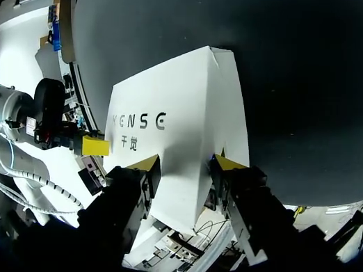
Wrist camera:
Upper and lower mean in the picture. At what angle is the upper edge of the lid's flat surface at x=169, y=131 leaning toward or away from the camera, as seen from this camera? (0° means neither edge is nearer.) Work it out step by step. Normal (right, down, forward): (-0.65, 0.02, -0.76)
Result: 0 degrees
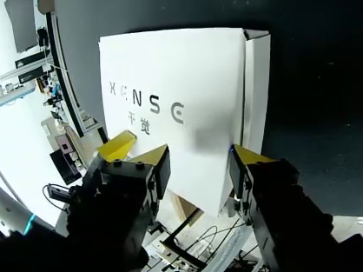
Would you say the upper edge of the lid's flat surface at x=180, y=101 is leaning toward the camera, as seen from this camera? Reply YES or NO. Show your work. Normal (right, down, forward): (-0.67, 0.36, -0.65)
Result: YES
